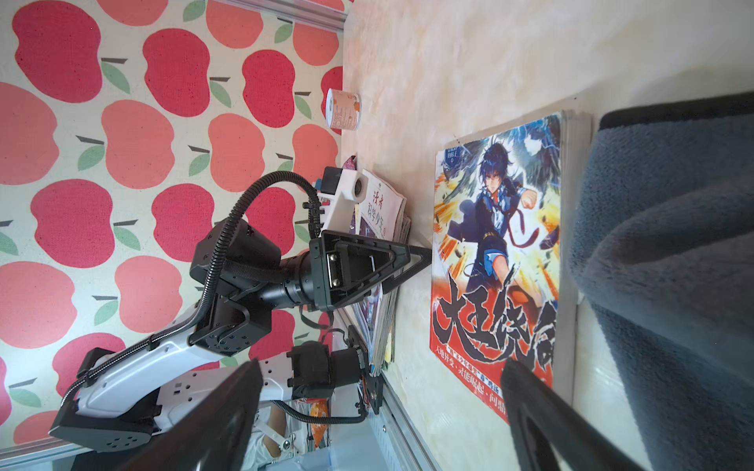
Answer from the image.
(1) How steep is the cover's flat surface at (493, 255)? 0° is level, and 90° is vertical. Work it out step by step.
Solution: Normal (right, down, forward): (-0.95, 0.00, -0.33)
Up: (-0.93, 0.01, -0.37)
Result: 3°
